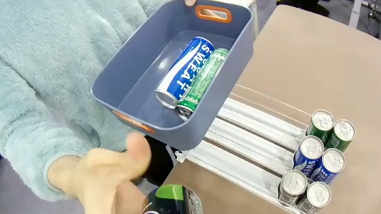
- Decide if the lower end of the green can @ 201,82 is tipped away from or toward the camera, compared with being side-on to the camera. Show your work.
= Ends: lower 179,117; upper 224,48
Axis, upper to lower (right, down, forward): [-0.49, 0.78, -0.38]
Result: toward the camera
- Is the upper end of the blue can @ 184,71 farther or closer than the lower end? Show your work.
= Ends: upper 206,39; lower 162,104
Axis, lower to upper (right, down, forward): [0.49, -0.80, 0.35]
Result: farther
